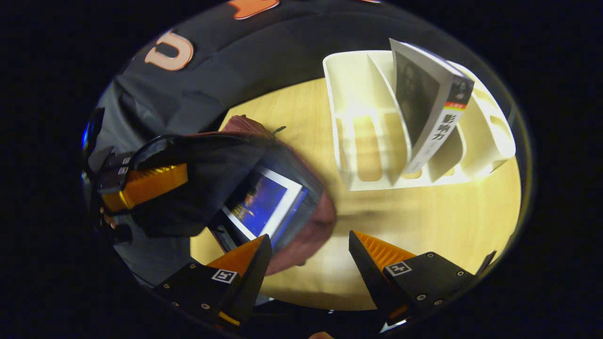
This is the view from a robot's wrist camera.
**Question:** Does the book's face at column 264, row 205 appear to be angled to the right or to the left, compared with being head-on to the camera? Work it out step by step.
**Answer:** Normal (right, down, forward): [-0.42, -0.30, -0.85]
Result: left

